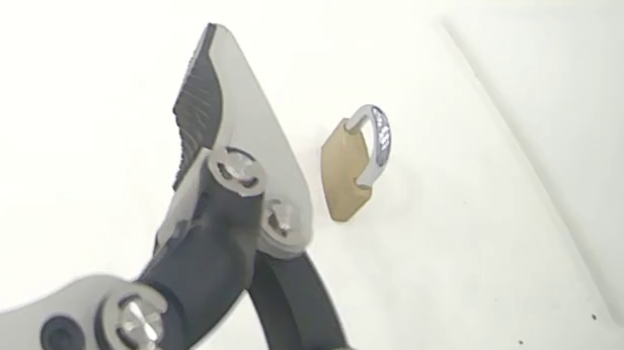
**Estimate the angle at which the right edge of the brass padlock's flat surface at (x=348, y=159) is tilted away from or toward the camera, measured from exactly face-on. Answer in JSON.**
{"direction": "toward", "degrees": 64}

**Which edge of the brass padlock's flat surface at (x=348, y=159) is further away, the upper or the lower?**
The upper edge

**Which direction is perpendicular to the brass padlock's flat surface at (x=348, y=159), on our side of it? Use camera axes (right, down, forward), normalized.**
[-0.92, -0.09, -0.39]

